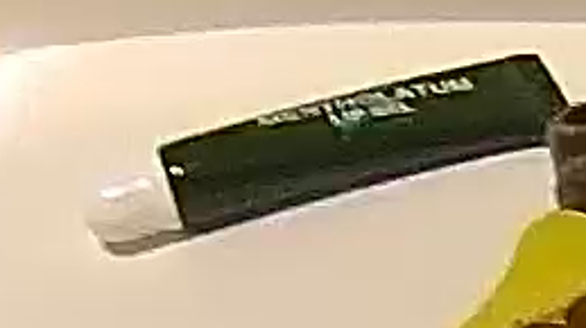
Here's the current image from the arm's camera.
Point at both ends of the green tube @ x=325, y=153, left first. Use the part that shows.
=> x=91, y=229 and x=563, y=91
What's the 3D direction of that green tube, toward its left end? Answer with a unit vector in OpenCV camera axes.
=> x=-0.95, y=0.31, z=-0.05
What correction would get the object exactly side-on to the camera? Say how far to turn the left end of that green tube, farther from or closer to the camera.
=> turn it 4 degrees farther from the camera
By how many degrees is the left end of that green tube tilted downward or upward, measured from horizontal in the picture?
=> 16 degrees down
